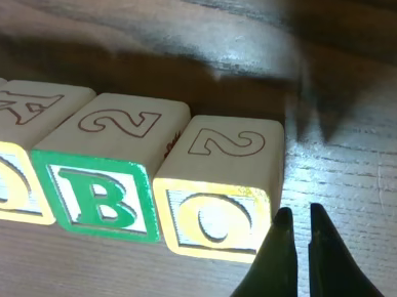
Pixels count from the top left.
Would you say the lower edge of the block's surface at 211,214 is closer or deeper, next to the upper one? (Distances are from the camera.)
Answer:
deeper
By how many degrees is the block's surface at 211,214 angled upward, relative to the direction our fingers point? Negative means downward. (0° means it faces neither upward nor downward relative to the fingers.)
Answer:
-4
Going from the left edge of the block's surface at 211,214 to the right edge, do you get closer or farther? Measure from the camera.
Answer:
closer
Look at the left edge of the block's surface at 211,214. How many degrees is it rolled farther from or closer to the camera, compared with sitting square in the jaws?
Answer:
farther from the camera by 4 degrees
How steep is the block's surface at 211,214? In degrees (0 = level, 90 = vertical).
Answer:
2 degrees
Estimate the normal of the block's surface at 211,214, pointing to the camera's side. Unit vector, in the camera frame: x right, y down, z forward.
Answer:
[-0.31, 0.57, -0.77]
